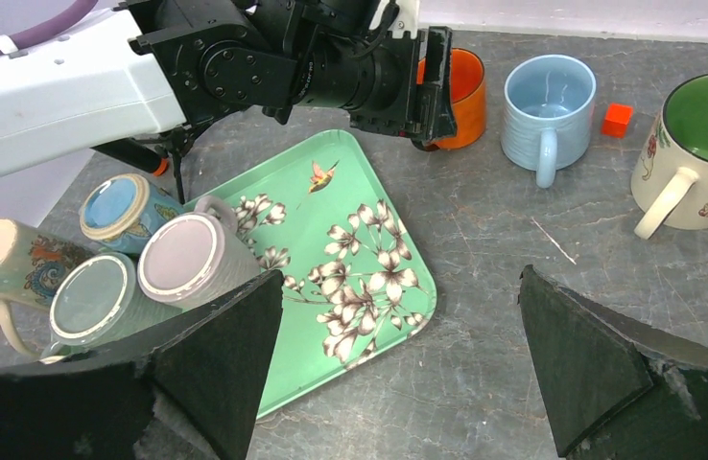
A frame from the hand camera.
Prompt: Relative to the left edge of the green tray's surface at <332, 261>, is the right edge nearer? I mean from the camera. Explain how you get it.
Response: Normal (right, down, forward): (-0.32, -0.45, -0.83)
Result: Yes.

